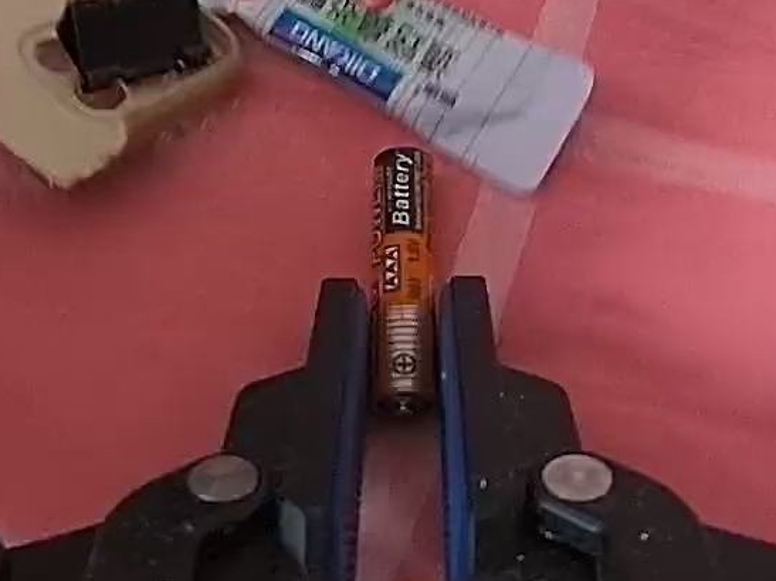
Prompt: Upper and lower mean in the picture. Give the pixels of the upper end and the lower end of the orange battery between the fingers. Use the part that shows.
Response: <403, 148> and <405, 415>

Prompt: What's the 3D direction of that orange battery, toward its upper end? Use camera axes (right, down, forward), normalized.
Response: [0.00, -0.86, 0.51]

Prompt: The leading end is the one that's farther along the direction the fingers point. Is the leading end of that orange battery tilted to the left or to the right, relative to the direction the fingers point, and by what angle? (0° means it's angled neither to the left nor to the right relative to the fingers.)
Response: 0°

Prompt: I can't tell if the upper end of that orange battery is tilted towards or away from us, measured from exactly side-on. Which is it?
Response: away

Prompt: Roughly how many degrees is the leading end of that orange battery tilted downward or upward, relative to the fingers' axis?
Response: up by 32°

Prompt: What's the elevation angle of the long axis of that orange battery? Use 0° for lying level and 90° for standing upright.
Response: 3°

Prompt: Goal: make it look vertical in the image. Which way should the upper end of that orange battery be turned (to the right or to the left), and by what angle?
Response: turn it right by 1°

